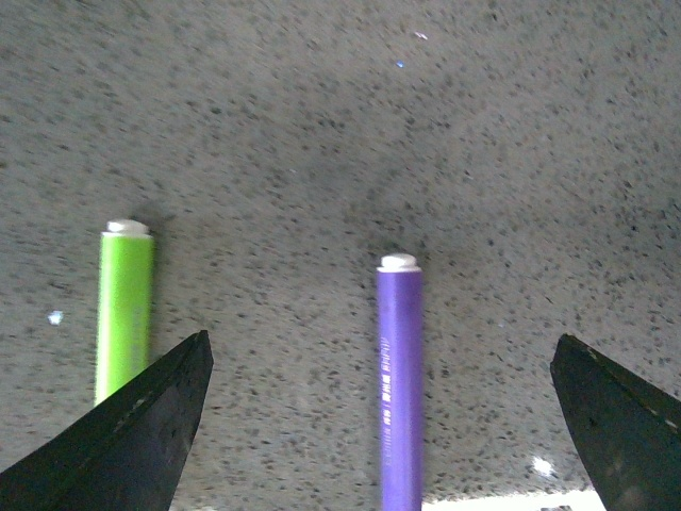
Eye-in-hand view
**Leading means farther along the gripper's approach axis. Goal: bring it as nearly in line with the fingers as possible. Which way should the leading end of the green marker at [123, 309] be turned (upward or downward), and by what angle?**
Turn it down by 61°.

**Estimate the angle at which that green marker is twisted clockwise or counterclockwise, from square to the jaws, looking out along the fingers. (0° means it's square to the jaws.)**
CW by 1°.

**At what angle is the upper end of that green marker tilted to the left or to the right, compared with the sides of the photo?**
Right by 1°.

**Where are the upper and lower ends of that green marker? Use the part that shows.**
[125, 219] and [121, 402]

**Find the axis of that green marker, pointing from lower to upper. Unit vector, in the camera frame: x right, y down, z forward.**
x=0.04, y=-1.00, z=-0.01

